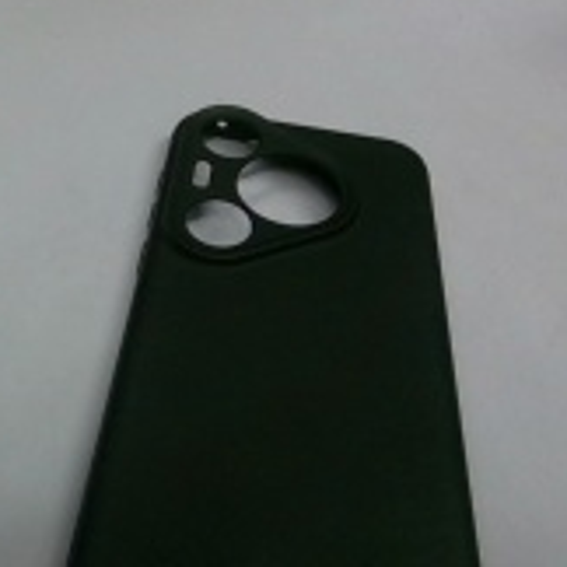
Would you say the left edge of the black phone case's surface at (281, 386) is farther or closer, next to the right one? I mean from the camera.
closer
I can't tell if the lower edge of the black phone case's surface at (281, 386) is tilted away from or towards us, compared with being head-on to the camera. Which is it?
towards
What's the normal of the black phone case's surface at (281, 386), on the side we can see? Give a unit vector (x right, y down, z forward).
[0.18, -0.62, -0.76]
